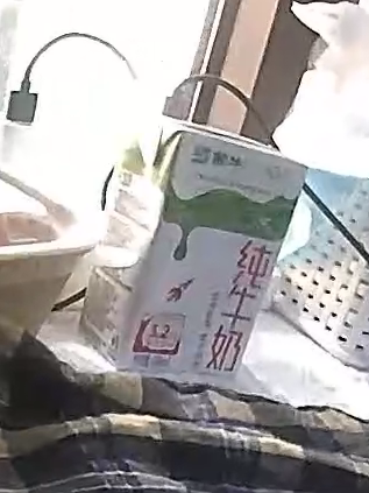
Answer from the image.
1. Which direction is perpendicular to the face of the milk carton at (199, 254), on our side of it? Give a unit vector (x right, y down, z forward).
(0.49, 0.32, -0.81)
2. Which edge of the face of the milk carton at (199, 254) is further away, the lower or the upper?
the lower edge
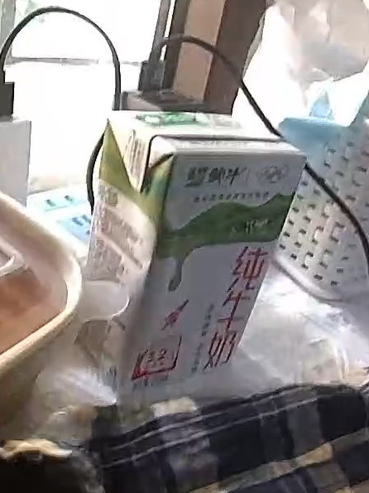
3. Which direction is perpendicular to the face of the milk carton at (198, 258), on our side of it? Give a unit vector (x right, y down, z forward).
(0.57, 0.49, -0.66)
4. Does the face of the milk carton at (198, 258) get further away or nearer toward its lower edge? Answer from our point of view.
further away
